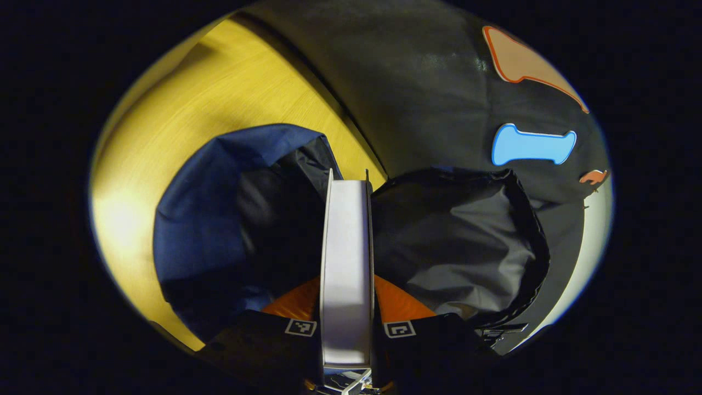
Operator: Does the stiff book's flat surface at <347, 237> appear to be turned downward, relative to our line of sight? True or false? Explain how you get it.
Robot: Normal (right, down, forward): (0.06, -0.50, -0.86)
Result: False.
